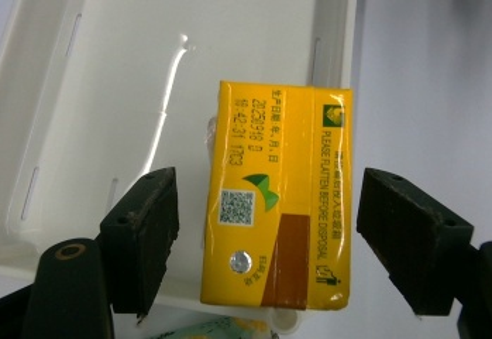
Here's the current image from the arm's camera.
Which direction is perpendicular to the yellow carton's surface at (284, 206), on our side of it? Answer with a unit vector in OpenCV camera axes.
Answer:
x=-0.02, y=-0.21, z=-0.98
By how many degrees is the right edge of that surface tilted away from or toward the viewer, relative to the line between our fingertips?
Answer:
toward by 2 degrees
